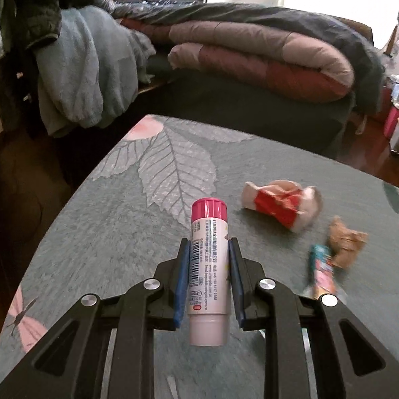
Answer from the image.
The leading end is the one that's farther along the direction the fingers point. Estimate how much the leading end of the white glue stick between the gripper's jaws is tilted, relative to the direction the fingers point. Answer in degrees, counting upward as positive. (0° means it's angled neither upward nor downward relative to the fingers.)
41
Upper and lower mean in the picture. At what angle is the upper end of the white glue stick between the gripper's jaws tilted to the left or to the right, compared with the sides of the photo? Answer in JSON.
{"direction": "none", "degrees": 0}
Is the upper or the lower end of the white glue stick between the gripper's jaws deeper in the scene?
The upper end
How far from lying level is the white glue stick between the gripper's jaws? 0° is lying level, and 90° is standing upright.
8°
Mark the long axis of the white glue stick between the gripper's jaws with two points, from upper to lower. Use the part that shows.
(209, 198) and (209, 346)
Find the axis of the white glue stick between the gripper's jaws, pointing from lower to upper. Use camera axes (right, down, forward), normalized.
[0.02, -0.85, 0.52]
